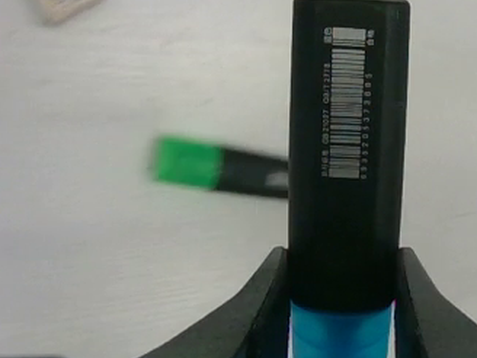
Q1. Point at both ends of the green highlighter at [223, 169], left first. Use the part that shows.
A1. [152, 154] and [289, 182]

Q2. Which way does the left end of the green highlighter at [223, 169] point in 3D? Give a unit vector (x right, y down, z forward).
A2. (-0.94, -0.19, -0.28)

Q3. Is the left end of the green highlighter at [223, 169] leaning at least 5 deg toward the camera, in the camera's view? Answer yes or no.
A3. yes

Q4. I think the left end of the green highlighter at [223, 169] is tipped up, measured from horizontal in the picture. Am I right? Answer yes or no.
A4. yes

